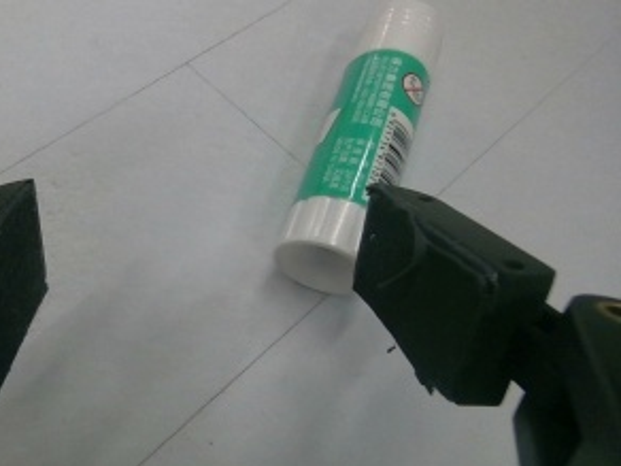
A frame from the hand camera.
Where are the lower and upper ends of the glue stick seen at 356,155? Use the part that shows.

303,284 and 420,1

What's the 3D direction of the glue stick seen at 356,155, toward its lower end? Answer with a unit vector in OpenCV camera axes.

x=-0.32, y=0.80, z=-0.51

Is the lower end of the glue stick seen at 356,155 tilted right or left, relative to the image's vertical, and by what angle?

left by 22 degrees

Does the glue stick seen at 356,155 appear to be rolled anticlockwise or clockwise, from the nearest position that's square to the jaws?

clockwise

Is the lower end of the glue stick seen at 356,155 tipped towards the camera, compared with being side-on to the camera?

yes

